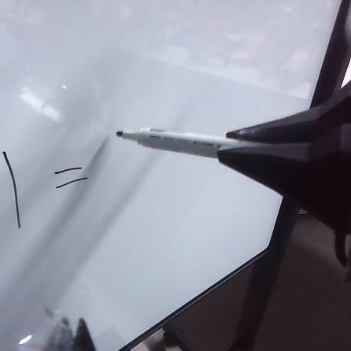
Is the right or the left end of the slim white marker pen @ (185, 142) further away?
Left

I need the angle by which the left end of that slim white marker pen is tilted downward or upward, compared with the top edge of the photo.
5° up

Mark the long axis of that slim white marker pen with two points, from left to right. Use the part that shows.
(115, 135) and (261, 149)

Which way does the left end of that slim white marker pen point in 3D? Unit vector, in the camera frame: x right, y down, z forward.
x=-0.91, y=-0.15, z=0.39

